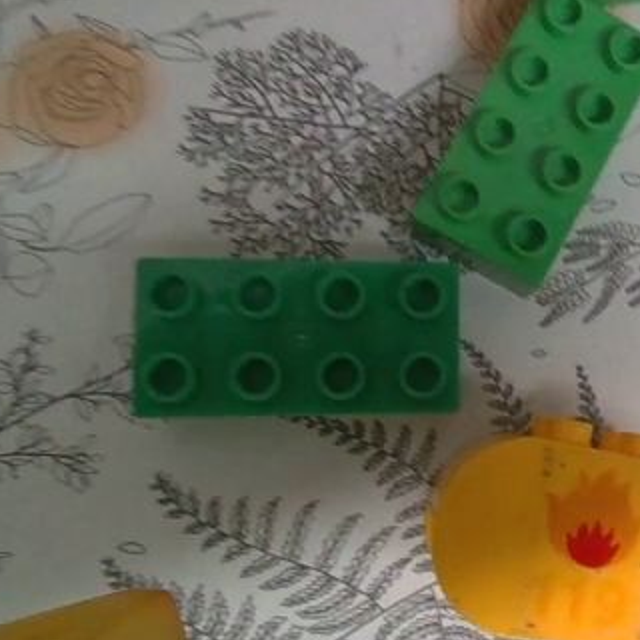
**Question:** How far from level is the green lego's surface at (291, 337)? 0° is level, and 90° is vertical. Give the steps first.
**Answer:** Normal (right, down, forward): [-0.08, -0.14, -0.99]
Up: [-0.10, -0.11, -0.99]
Result: 2°

